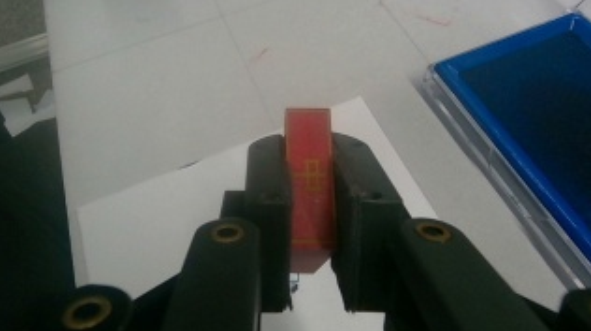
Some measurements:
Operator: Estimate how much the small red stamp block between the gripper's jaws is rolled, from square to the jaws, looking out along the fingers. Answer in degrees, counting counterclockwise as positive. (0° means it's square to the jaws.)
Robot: 0
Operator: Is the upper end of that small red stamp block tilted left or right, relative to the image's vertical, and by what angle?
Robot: 2 deg left.
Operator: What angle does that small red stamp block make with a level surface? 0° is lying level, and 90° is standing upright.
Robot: 4 deg.
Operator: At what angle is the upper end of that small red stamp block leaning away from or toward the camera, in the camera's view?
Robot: 21 deg away from the camera.
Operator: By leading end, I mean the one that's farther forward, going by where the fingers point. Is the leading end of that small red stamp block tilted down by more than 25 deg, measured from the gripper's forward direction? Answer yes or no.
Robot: No.
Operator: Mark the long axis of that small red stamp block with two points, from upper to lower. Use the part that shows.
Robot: column 309, row 109 and column 315, row 272
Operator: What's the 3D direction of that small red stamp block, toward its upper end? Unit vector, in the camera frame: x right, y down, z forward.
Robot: [-0.02, -0.92, 0.40]
